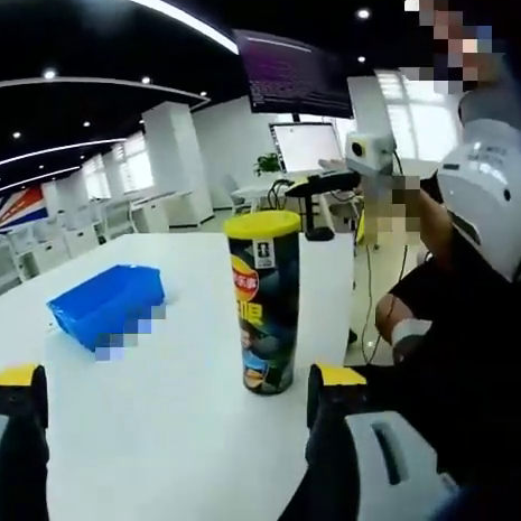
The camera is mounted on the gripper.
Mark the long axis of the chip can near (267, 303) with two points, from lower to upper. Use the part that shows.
(265, 395) and (260, 210)

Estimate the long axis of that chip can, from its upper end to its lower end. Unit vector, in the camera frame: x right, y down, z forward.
x=0.08, y=0.92, z=0.39

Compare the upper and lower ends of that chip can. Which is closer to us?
the upper end

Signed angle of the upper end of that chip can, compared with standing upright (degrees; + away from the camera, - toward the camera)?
0

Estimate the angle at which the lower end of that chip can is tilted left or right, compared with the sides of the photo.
2 degrees right

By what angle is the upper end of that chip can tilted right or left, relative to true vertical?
1 degree right

